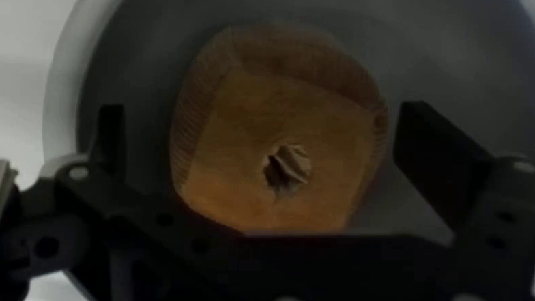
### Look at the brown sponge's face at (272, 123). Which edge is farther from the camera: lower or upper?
the lower edge

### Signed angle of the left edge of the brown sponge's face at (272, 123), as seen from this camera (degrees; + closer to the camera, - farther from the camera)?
7

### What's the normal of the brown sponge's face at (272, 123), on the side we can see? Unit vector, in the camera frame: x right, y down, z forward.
[0.10, 0.37, -0.92]

